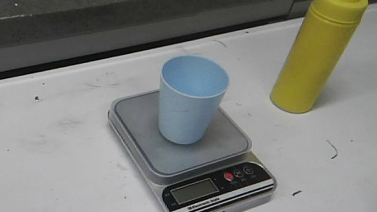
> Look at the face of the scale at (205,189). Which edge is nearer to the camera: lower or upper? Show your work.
Normal (right, down, forward): [0.25, -0.70, -0.67]
Result: lower
